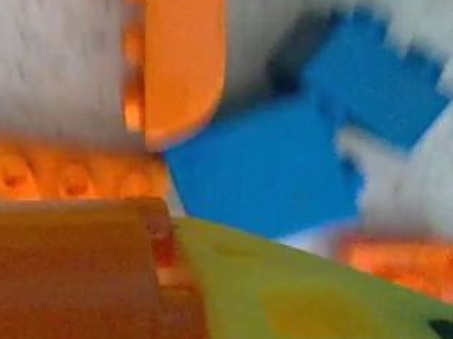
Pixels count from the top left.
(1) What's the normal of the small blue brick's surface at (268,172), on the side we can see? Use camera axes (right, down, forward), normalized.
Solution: (0.18, 0.24, -0.95)
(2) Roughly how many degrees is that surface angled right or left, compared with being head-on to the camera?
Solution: right by 14°
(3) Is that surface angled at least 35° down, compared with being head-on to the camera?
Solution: nope
